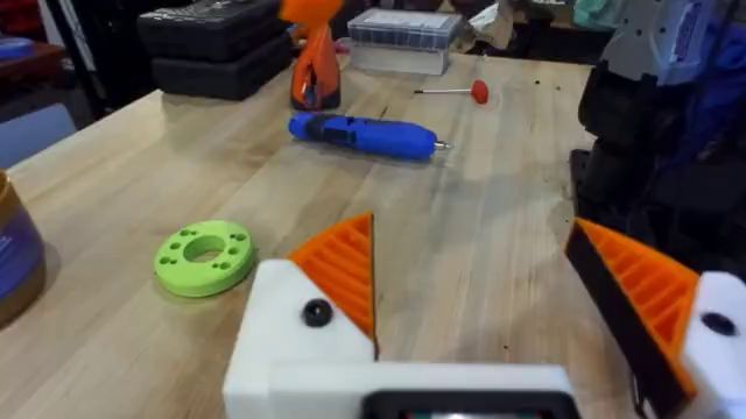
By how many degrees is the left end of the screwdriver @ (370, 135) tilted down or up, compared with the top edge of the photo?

9° up.

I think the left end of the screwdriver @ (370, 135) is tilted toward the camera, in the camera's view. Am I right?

No.

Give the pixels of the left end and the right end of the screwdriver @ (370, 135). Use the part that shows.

(288, 122) and (451, 148)

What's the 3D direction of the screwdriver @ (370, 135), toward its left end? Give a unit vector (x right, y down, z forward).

[-0.93, -0.20, 0.30]

